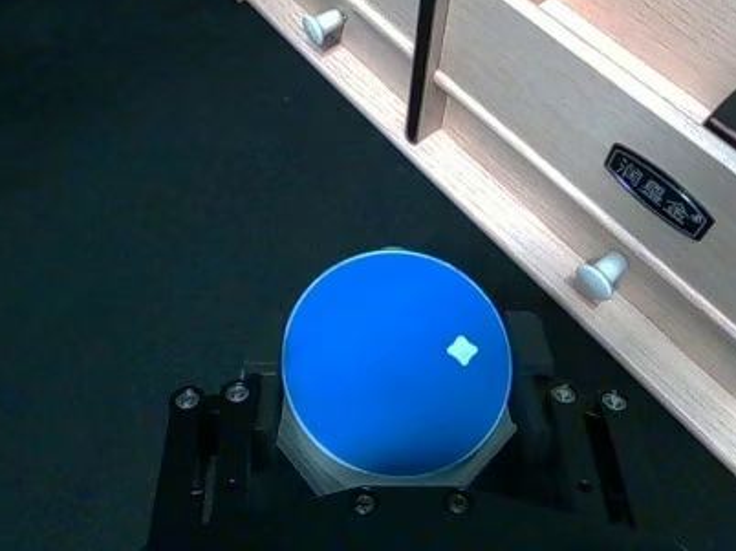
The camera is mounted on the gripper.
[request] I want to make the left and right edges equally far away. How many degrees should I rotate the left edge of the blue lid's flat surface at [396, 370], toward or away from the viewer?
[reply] turn it away from the viewer by 2 degrees
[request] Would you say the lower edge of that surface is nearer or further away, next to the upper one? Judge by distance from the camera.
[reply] nearer
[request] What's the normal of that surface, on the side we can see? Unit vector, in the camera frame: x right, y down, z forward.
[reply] [0.00, -0.43, -0.90]
